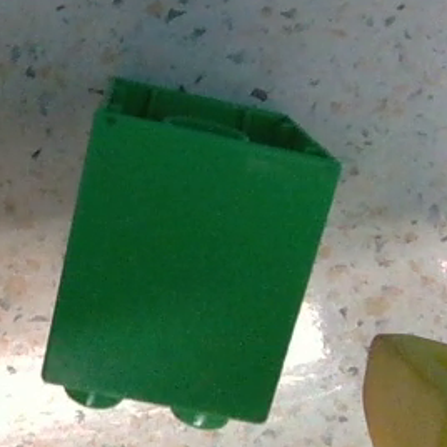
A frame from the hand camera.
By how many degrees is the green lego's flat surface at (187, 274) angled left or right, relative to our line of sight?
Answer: Right by 6 degrees
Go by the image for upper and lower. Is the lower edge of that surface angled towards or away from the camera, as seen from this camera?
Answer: Away
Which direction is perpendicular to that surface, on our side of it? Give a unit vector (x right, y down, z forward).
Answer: x=0.15, y=0.36, z=-0.92
